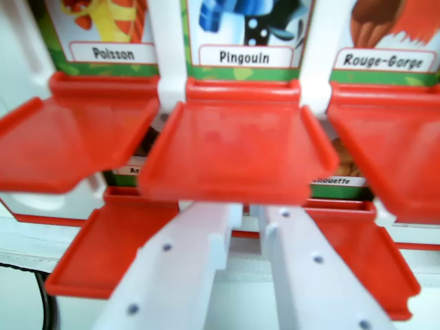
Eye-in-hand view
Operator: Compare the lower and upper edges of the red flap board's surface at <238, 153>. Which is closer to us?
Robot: lower
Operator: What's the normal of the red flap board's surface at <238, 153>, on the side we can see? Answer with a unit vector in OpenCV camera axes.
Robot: (0.00, -0.80, -0.60)
